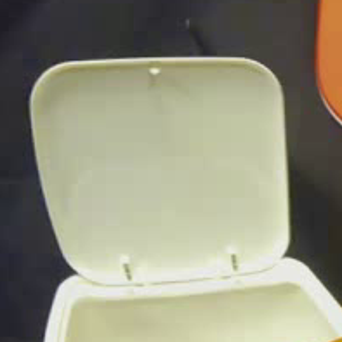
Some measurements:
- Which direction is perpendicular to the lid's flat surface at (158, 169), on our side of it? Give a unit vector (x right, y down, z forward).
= [0.07, 0.33, -0.94]
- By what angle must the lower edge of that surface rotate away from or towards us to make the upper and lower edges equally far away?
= turn it towards us by 19°
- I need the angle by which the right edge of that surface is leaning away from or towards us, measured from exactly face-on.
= away by 3°
